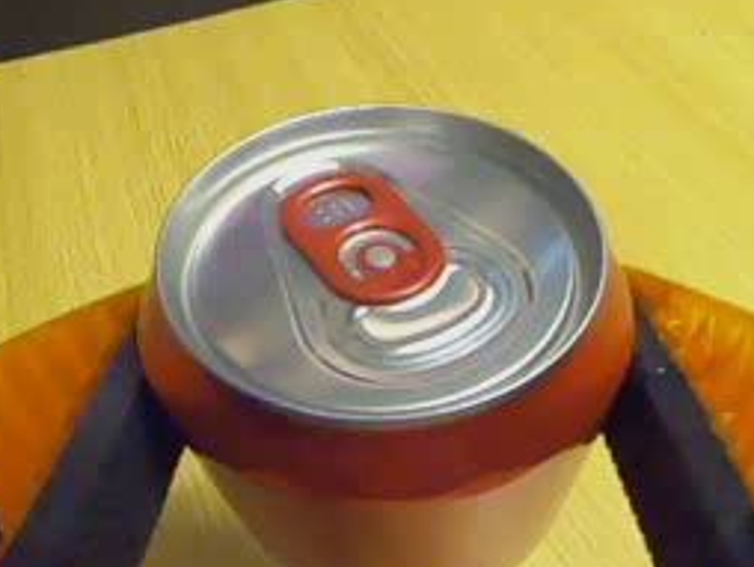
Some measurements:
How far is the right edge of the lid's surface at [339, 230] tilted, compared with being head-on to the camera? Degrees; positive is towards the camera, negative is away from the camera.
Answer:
5
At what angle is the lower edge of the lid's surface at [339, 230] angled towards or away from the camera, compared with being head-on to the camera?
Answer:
24° towards the camera.
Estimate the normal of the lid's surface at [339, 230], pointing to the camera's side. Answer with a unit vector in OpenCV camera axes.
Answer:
(-0.04, -0.34, -0.94)
